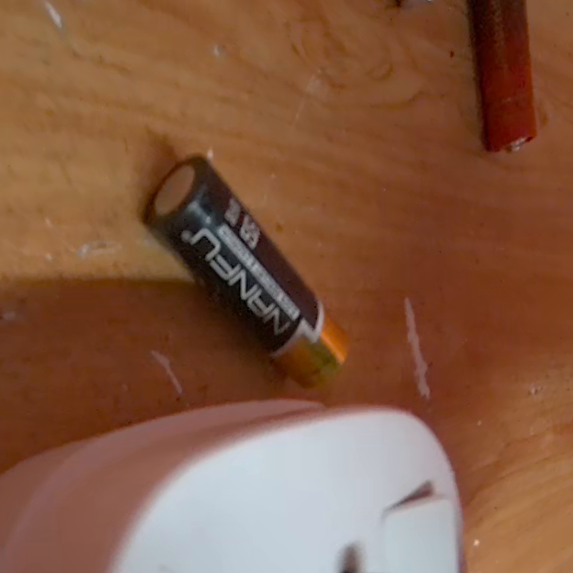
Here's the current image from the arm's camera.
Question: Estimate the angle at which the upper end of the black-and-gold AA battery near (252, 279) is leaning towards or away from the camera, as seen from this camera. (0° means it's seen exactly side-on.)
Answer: towards by 32 degrees

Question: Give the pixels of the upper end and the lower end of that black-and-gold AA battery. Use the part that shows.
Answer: (165, 178) and (334, 374)

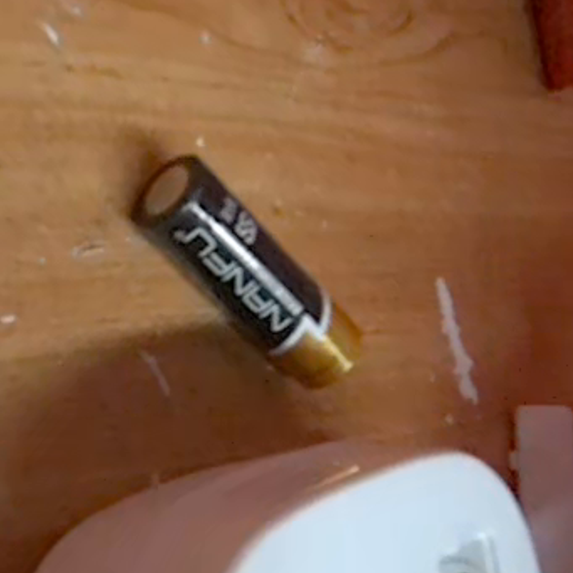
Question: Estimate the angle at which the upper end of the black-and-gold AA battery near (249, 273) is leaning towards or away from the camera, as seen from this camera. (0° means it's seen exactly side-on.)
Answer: towards by 35 degrees

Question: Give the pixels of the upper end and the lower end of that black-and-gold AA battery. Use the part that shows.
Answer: (156, 172) and (344, 376)

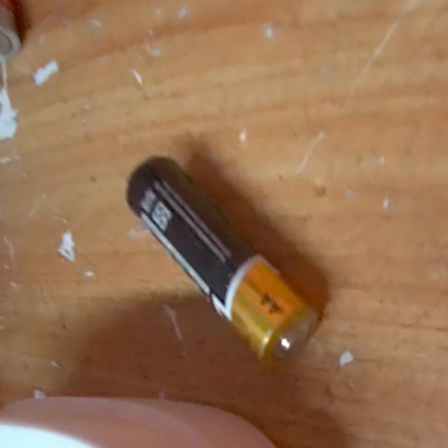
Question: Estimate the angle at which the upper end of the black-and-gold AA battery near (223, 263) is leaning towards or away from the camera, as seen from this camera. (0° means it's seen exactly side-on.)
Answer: away by 37 degrees

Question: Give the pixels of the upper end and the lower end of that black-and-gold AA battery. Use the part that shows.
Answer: (140, 165) and (298, 350)

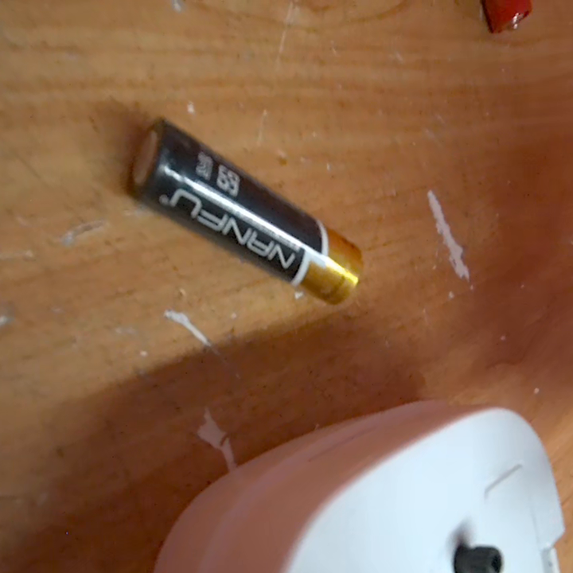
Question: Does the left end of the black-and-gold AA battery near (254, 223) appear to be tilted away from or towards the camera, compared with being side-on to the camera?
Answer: towards

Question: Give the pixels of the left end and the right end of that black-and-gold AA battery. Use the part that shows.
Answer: (137, 155) and (356, 283)

